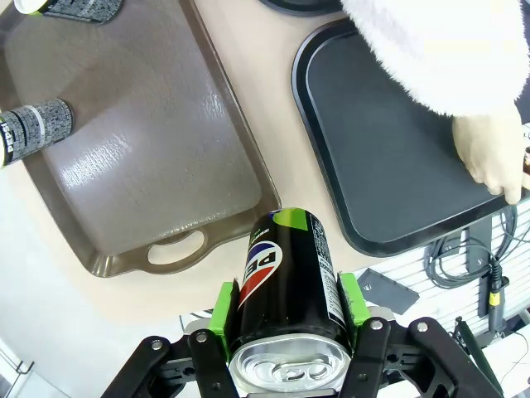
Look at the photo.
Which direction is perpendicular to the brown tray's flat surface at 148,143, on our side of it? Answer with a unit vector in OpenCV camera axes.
(-0.05, 0.41, -0.91)

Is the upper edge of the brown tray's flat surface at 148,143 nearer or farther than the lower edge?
Nearer.

